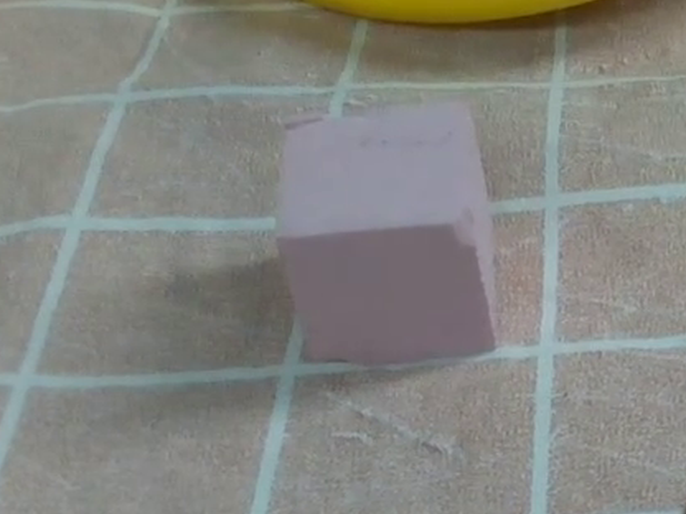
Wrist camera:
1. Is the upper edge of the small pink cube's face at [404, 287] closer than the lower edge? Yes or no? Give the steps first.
Normal (right, down, forward): (-0.10, 0.69, -0.72)
Result: yes
